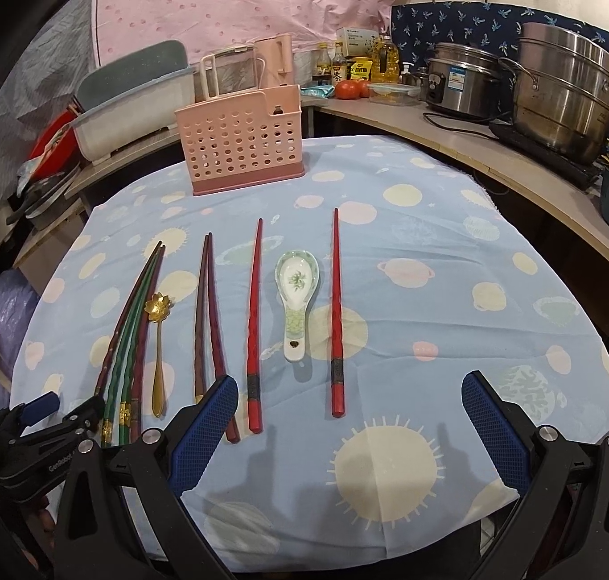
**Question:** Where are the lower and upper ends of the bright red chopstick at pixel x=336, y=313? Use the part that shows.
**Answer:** x=338, y=417 and x=336, y=208

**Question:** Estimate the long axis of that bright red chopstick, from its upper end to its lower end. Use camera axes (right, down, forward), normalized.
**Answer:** (-0.07, 0.71, -0.70)

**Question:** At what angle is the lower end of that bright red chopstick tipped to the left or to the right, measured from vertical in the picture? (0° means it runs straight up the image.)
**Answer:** to the right by 1°

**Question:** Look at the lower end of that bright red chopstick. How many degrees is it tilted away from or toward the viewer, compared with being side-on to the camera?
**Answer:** toward the viewer by 47°

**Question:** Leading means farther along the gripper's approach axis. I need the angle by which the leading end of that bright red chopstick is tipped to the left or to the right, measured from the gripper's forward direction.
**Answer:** to the left by 3°

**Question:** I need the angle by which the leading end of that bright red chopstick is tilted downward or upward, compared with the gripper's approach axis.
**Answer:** upward by 33°

